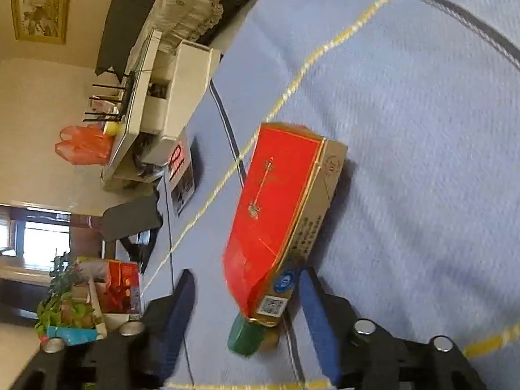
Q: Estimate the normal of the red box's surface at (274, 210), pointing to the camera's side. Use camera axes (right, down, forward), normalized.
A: [-0.80, -0.18, -0.58]
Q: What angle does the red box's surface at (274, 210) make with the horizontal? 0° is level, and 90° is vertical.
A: 2 degrees
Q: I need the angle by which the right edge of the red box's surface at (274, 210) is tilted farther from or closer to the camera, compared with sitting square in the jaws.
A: 56 degrees closer to the camera
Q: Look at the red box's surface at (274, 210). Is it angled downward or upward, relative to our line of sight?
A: upward
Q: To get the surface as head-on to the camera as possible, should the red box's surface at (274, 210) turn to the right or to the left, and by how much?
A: turn it 51 degrees to the right
